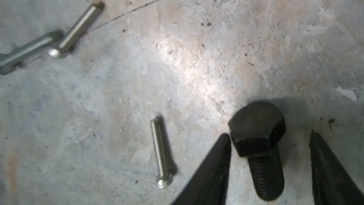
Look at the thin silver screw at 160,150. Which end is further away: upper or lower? the lower end
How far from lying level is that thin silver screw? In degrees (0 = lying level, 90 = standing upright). 0 degrees
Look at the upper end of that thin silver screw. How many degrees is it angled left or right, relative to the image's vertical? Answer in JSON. {"direction": "left", "degrees": 10}
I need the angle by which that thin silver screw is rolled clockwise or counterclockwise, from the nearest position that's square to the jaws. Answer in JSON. {"direction": "counterclockwise", "degrees": 8}
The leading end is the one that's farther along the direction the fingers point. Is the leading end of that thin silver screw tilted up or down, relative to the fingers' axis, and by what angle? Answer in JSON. {"direction": "up", "degrees": 69}
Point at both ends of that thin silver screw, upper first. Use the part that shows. 154,118 and 166,187
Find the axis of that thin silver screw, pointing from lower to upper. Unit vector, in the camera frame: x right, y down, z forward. x=-0.20, y=-0.93, z=-0.32
